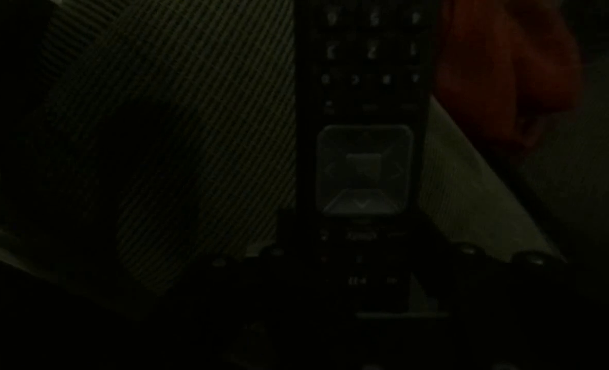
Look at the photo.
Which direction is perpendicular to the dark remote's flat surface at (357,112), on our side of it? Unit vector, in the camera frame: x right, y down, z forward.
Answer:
x=0.10, y=0.27, z=-0.96
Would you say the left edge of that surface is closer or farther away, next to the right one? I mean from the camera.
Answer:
closer
